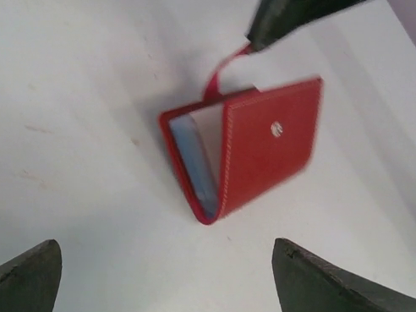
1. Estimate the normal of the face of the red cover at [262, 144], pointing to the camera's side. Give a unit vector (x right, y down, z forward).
[0.77, 0.21, -0.60]
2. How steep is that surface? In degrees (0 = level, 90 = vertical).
38°
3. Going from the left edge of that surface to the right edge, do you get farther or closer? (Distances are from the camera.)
farther
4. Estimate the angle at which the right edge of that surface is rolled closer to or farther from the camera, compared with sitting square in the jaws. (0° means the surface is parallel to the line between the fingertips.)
farther from the camera by 45°
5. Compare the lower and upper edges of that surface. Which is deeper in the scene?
the lower edge
